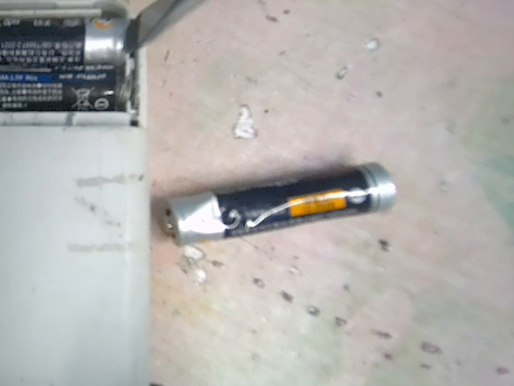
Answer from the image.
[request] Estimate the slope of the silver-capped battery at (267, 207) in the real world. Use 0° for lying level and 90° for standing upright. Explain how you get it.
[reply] Ends: right (394, 181); left (166, 228)
Axis, left to right (right, down, forward): x=0.91, y=-0.23, z=0.34
Up: x=0.35, y=0.00, z=-0.94
Result: 0°
